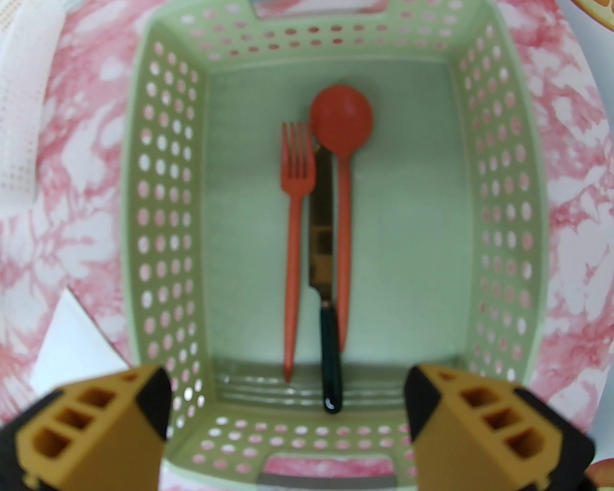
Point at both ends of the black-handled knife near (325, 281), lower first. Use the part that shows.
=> (331, 413) and (315, 147)
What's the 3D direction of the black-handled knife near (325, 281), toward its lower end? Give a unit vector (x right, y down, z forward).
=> x=0.07, y=1.00, z=-0.02
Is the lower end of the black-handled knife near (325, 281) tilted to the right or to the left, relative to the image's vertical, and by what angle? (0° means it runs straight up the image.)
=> 3° right
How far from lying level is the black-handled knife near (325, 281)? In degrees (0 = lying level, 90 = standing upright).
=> 3°
